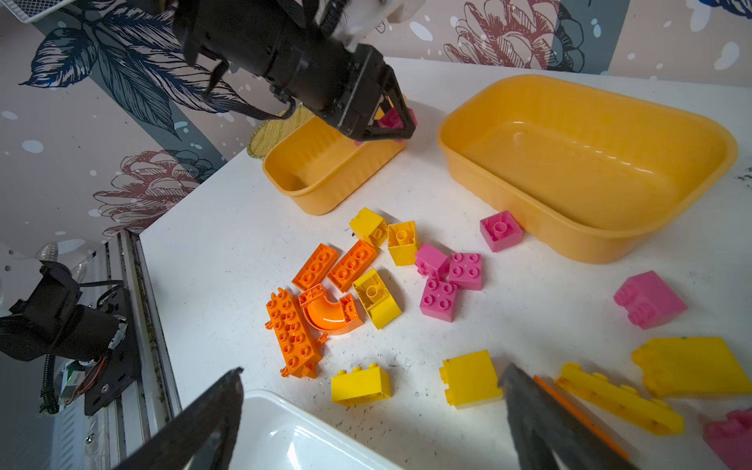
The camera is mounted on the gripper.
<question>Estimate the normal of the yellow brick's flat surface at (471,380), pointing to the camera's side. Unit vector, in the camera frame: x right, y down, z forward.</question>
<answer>[-0.30, -0.58, -0.75]</answer>
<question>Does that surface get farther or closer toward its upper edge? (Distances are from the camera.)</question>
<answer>Farther</answer>
